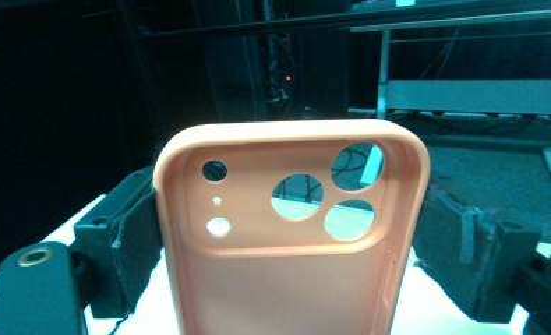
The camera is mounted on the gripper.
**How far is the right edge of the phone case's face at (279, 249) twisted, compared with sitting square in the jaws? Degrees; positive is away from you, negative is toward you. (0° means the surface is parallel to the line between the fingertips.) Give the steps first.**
Normal (right, down, forward): x=0.08, y=0.31, z=-0.95
Line between the fingertips: x=1.00, y=0.01, z=0.07
Result: 1

